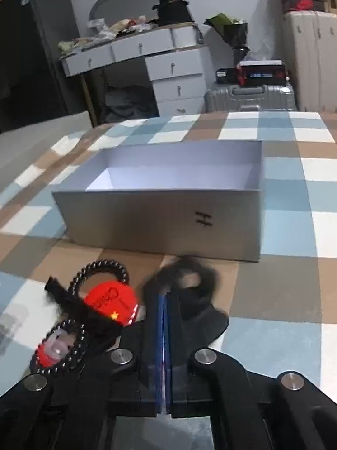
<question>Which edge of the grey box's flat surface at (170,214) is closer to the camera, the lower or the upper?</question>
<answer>Upper.</answer>
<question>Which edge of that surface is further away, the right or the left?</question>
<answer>Left.</answer>
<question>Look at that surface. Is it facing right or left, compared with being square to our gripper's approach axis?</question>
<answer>Left.</answer>
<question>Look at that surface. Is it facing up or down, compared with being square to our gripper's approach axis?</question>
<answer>Down.</answer>
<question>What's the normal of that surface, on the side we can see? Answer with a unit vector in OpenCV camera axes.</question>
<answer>(-0.31, 0.60, -0.74)</answer>
